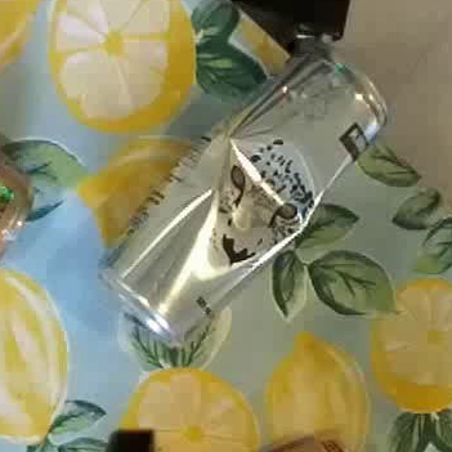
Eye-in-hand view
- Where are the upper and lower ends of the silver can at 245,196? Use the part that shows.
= 360,72 and 134,315
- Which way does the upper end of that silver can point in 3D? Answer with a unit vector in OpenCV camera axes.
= (0.68, -0.73, 0.05)
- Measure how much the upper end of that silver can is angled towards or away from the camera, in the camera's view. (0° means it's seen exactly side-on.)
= 5 degrees away
